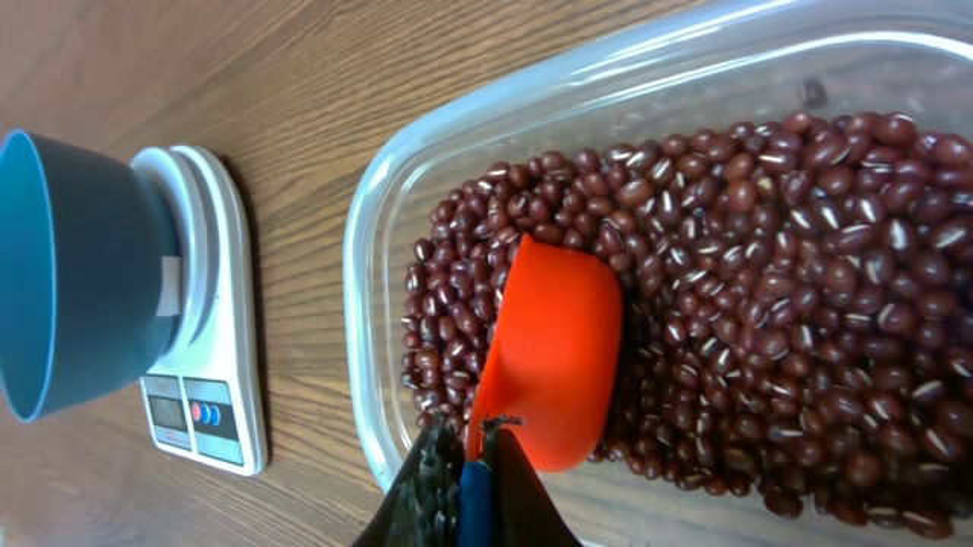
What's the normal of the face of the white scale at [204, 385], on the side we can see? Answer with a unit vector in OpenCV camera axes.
x=-0.58, y=0.12, z=-0.81
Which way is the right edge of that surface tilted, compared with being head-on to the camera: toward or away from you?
toward me
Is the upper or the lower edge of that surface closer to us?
the upper edge
